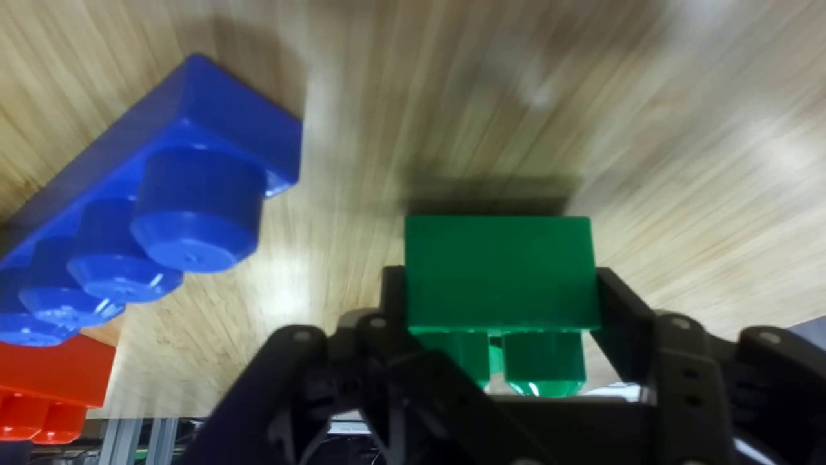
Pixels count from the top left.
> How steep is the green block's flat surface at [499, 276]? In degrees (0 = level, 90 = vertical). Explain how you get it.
Normal (right, down, forward): [0.01, -0.33, -0.94]
Up: [0.03, 0.89, -0.46]
Result: 82°
